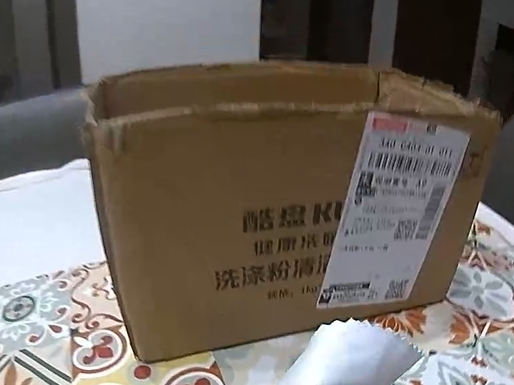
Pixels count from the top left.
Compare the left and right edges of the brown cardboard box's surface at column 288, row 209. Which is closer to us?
Left
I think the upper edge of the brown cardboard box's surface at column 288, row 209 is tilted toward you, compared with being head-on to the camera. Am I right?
Yes
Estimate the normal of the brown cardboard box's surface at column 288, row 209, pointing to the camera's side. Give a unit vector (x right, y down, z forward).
x=0.30, y=0.42, z=-0.86
